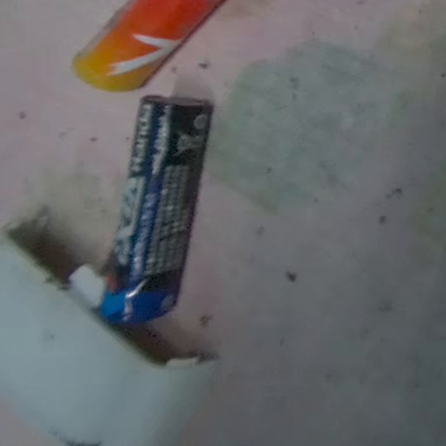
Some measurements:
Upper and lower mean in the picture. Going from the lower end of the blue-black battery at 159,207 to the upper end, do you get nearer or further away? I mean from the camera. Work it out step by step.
Ends: upper 179,98; lower 139,323
Axis, lower to upper (right, down, forward): x=0.08, y=-0.96, z=-0.26
Result: Nearer.
